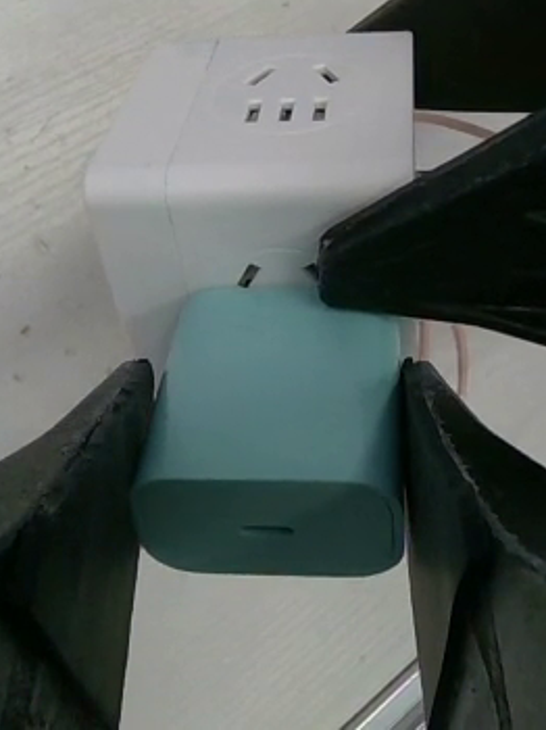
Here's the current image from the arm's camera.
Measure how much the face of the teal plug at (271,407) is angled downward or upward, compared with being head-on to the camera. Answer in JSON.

{"direction": "up", "degrees": 40}

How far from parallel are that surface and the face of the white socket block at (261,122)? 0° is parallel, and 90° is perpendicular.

4°

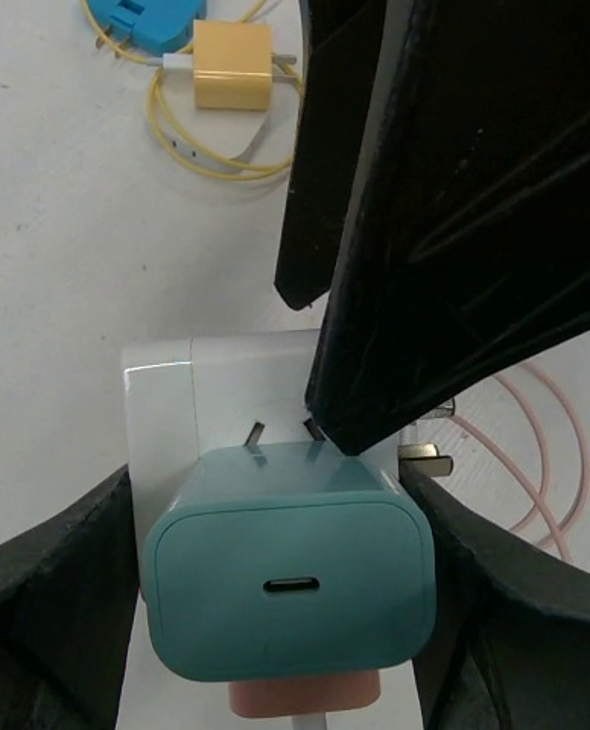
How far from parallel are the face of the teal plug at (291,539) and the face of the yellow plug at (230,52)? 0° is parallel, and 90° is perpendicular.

19°

